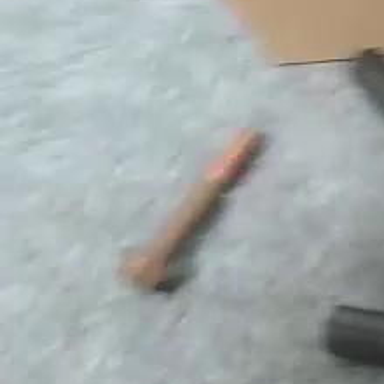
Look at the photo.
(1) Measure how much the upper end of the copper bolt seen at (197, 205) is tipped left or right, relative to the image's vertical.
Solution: right by 39 deg
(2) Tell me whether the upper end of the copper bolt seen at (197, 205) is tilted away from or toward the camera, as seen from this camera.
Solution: away
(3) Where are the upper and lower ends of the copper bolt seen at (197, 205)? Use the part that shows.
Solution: (258, 130) and (133, 285)
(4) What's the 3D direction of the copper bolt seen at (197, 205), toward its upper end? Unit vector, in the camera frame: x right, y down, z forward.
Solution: x=0.57, y=-0.76, z=0.33
